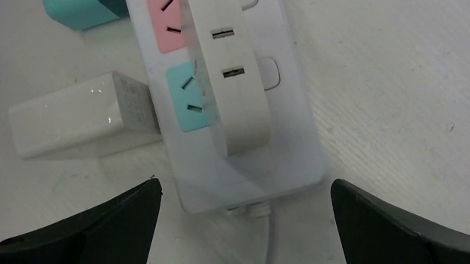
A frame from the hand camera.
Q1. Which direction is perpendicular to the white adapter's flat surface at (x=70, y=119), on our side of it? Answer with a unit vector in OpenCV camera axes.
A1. (-0.15, -0.02, -0.99)

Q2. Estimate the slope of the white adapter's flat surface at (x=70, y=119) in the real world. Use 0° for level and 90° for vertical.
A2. 0°

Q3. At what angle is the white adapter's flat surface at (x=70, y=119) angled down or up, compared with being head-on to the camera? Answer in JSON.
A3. {"direction": "up", "degrees": 3}

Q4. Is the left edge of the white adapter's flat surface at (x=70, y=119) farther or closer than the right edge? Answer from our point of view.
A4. Farther

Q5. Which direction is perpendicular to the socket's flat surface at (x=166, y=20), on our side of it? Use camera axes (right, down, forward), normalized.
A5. (-0.17, -0.01, -0.99)

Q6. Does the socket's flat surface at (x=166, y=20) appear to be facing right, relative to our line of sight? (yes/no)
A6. No

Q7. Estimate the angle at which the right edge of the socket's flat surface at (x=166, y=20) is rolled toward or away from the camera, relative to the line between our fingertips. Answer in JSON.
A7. {"direction": "toward", "degrees": 7}

